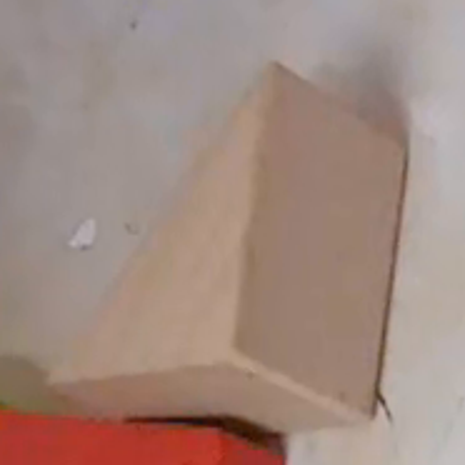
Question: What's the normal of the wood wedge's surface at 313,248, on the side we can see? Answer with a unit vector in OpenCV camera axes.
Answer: [0.67, -0.20, -0.72]

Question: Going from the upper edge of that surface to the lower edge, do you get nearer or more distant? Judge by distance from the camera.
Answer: Nearer.

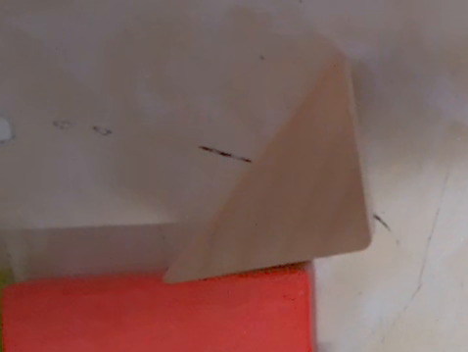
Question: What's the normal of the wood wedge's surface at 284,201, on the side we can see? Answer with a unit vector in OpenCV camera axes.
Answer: [-0.22, 0.01, -0.98]

